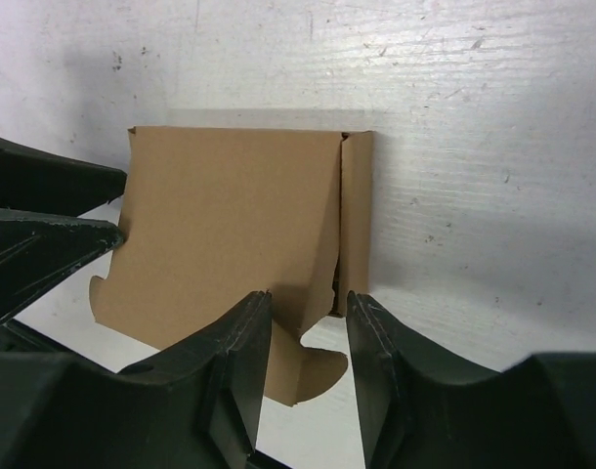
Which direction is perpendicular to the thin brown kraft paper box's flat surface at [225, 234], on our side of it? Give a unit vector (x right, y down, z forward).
(-0.48, -0.10, -0.87)

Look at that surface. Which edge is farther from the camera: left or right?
the left edge

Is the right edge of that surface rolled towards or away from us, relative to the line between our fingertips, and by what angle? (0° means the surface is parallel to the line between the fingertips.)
towards us by 27 deg

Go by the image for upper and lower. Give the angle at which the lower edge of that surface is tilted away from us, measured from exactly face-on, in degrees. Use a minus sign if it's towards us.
-7

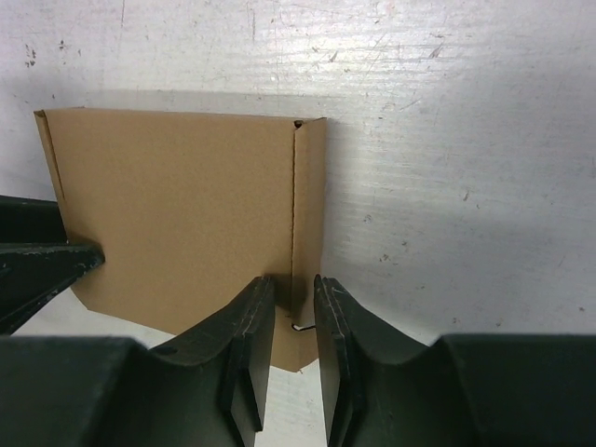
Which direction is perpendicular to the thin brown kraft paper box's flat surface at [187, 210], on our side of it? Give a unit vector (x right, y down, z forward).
(-0.36, 0.32, -0.88)

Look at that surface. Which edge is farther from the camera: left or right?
the left edge

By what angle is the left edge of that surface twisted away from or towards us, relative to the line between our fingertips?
away from us by 21 deg

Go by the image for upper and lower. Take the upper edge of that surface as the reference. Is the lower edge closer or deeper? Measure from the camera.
deeper

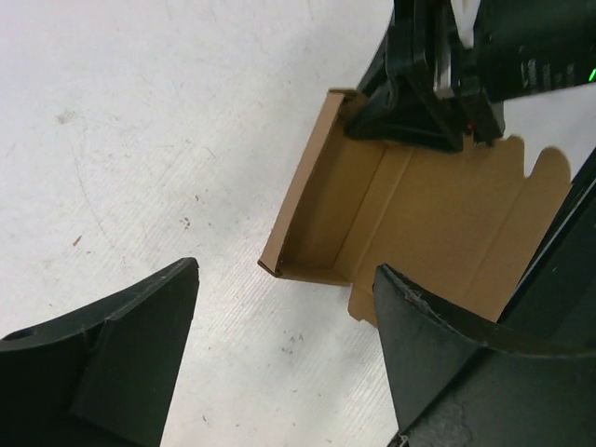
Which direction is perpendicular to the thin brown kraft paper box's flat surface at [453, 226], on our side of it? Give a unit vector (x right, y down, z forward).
(-0.68, -0.13, -0.72)

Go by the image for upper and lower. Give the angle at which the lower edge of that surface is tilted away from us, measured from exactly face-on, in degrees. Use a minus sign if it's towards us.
-8

